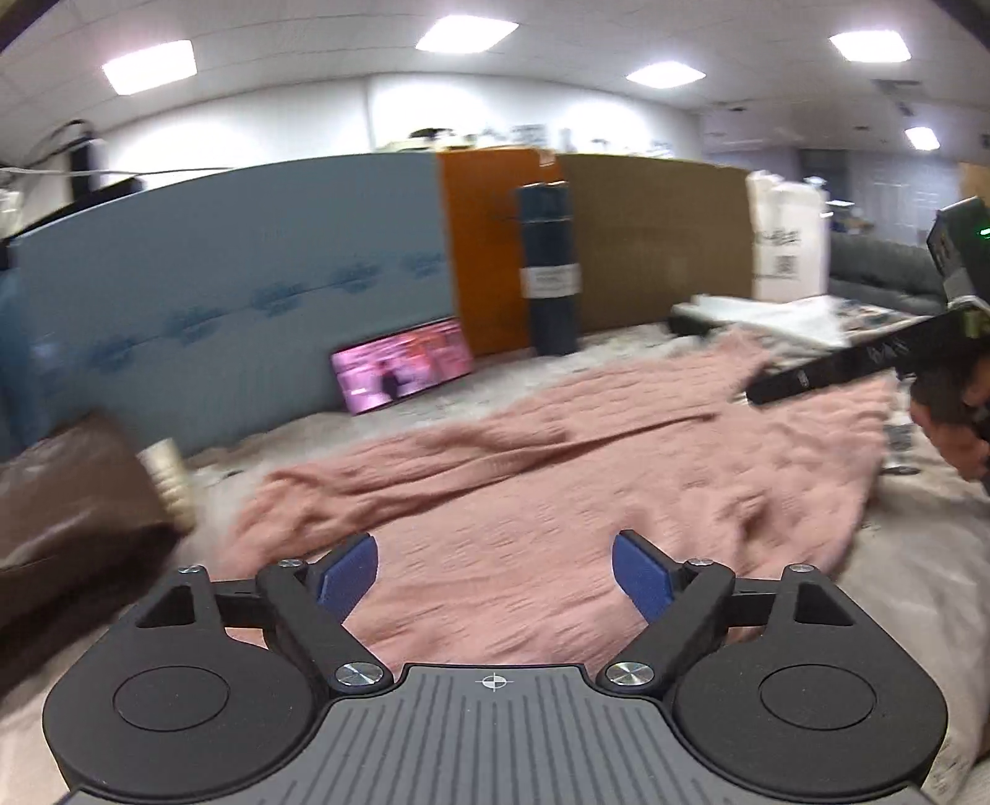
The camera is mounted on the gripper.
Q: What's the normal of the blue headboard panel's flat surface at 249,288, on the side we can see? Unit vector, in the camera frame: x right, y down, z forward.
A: x=0.65, y=0.17, z=-0.74
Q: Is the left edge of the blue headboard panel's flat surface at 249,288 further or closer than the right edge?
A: closer
